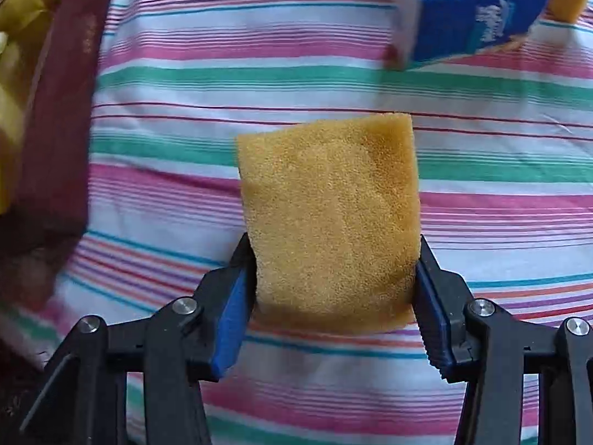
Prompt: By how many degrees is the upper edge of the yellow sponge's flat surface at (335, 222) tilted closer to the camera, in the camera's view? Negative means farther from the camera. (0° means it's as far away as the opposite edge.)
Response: 5

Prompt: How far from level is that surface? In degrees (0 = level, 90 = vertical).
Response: 15°

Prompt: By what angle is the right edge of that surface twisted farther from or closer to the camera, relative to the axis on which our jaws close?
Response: farther by 1°

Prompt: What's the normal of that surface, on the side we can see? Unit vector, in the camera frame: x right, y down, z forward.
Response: x=-0.09, y=0.08, z=-0.99

